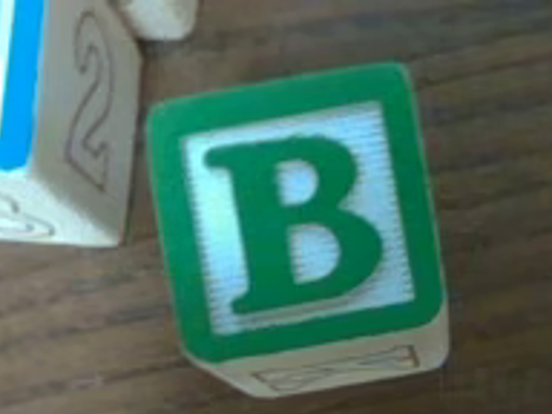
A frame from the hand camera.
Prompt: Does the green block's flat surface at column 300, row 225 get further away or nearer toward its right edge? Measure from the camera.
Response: Nearer.

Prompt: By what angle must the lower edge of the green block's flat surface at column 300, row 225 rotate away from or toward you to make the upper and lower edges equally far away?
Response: Turn it 16° away from me.

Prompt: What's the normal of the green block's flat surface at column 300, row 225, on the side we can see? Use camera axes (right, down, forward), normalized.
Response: [-0.19, -0.29, -0.94]

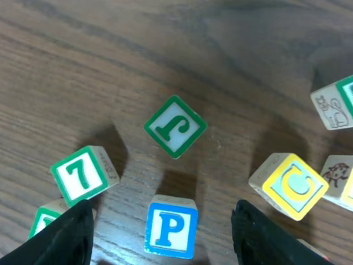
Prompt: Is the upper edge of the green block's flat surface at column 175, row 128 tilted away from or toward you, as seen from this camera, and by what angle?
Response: 5° away from me.

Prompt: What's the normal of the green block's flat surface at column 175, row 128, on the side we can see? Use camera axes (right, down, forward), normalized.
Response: [0.00, -0.07, -1.00]

